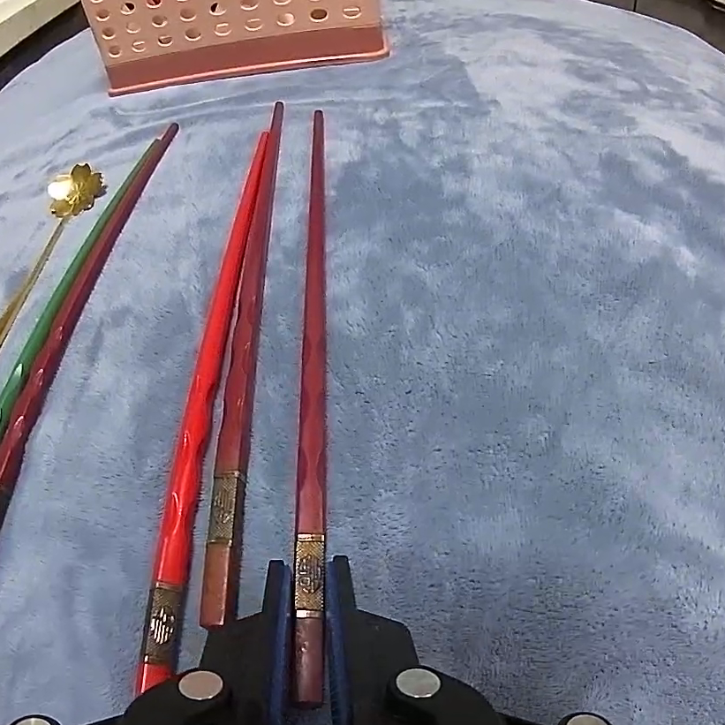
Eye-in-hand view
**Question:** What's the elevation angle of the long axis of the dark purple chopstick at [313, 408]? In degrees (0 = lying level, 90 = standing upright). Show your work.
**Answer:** Ends: upper [318, 110]; lower [307, 707]
Axis, lower to upper (right, down, forward): [-0.03, -0.79, 0.61]
Up: [-0.07, -0.60, -0.80]
Result: 0°

